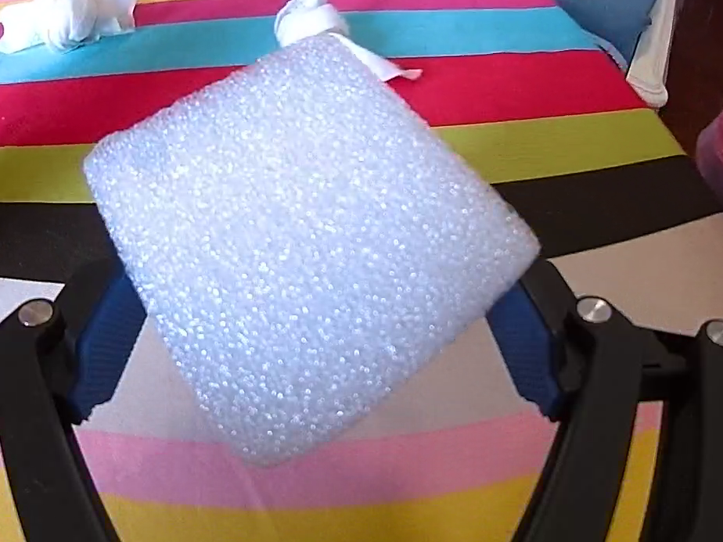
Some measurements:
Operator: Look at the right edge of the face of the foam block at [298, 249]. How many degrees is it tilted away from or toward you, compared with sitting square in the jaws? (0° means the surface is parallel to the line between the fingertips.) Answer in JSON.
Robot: {"direction": "toward", "degrees": 3}
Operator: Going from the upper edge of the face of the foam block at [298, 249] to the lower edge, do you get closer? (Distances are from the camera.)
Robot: Yep.
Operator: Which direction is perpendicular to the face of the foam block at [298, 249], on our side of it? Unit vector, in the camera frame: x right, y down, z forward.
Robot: x=0.04, y=-0.26, z=-0.96
